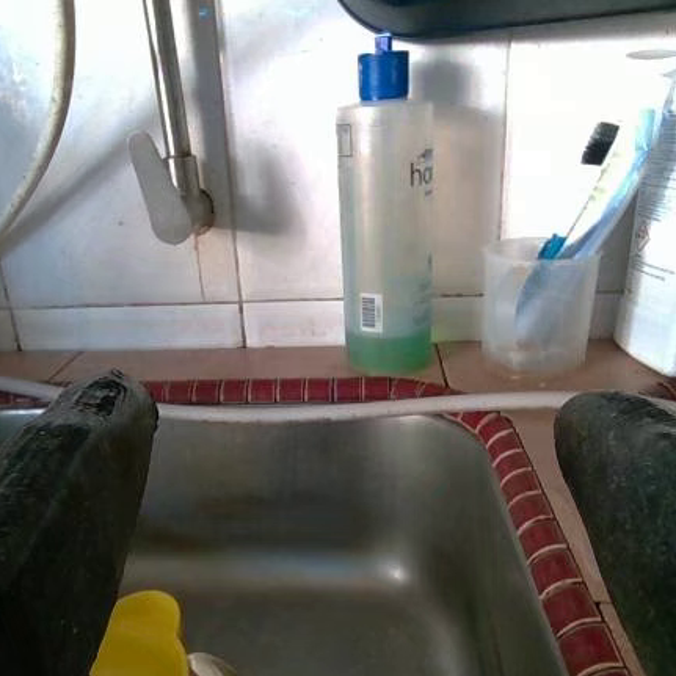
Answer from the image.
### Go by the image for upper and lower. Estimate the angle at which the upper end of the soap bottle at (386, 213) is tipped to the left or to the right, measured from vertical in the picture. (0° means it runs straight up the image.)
Left by 1°

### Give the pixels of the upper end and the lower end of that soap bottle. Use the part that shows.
(383, 35) and (388, 372)

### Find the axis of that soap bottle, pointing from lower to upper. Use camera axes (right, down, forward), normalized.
(-0.04, -0.96, -0.27)

